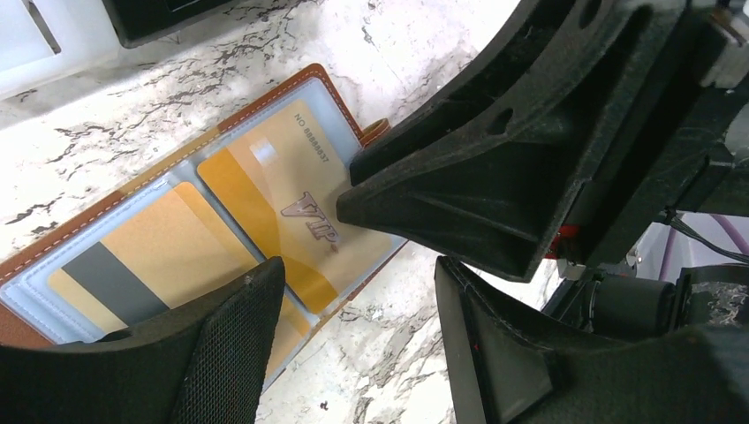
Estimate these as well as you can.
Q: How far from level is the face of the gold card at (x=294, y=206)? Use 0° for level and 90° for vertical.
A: 3 degrees
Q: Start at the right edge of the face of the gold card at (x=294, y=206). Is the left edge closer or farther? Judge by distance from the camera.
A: closer
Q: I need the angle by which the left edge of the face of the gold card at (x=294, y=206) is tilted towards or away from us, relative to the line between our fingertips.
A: 35 degrees towards us
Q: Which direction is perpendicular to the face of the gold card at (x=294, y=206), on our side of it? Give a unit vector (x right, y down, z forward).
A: [0.57, 0.01, -0.82]
